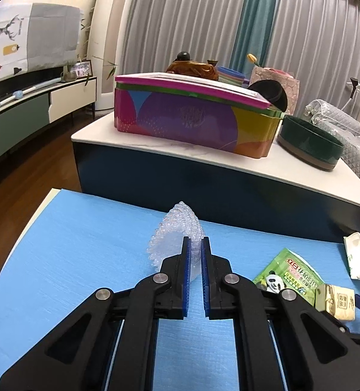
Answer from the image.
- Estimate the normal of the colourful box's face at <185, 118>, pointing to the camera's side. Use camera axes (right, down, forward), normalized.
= (-0.22, 0.65, -0.73)
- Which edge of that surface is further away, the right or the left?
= The left edge.
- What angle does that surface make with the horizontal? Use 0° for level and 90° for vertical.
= 88 degrees.
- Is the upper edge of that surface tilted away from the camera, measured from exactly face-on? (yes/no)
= No.
